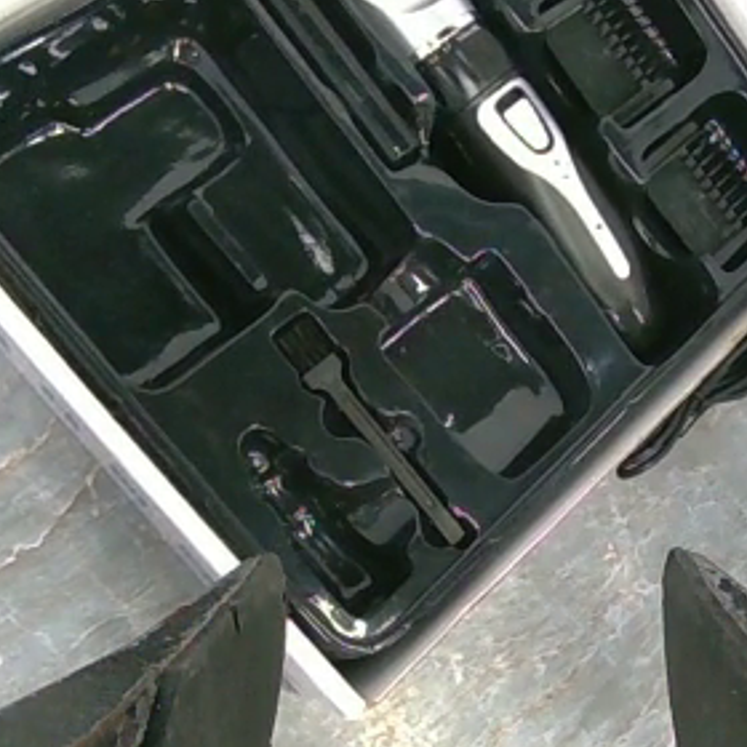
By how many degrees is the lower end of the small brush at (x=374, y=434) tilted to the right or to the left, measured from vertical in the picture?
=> 39° right.
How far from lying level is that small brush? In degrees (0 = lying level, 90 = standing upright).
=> 1°.
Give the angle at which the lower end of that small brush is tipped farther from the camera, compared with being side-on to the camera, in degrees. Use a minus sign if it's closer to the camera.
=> 5
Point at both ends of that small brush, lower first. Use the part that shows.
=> (x=460, y=542) and (x=286, y=324)
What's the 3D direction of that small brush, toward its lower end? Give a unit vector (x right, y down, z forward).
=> (0.62, 0.79, 0.03)
